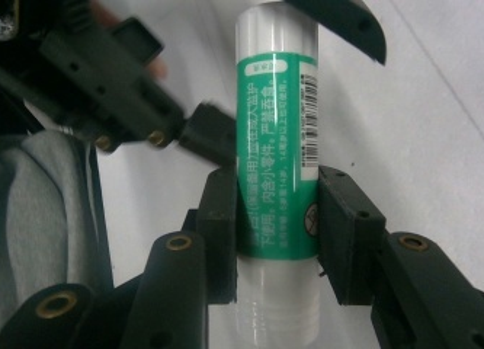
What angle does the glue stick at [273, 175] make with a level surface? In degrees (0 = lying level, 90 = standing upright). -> 17 degrees
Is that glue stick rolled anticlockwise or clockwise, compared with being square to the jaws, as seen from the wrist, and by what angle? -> anticlockwise by 1 degree
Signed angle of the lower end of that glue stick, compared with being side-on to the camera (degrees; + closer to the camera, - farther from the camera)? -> -8
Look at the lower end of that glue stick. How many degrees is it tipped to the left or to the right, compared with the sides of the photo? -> 0 degrees
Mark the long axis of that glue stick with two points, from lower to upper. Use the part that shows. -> [274, 348] and [273, 3]
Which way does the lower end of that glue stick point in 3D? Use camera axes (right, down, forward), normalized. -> x=0.01, y=0.99, z=0.10
